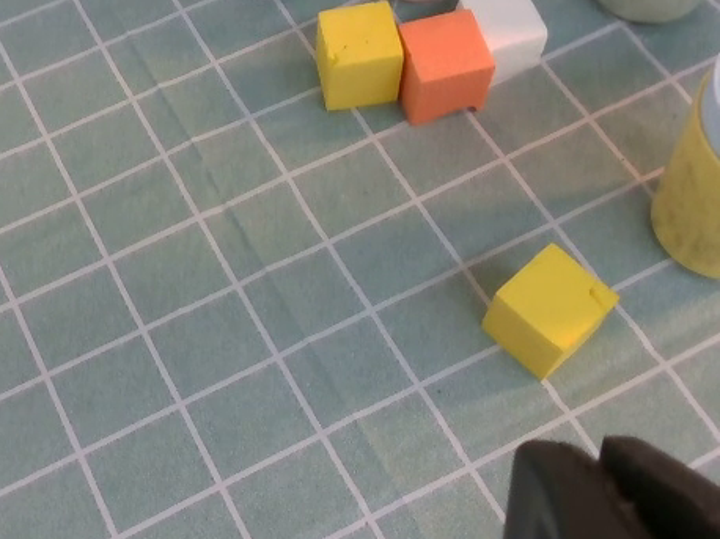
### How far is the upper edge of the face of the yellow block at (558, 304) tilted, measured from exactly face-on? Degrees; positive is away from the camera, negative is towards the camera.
24

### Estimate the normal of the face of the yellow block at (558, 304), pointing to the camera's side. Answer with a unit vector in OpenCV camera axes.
(0.08, -0.43, -0.90)

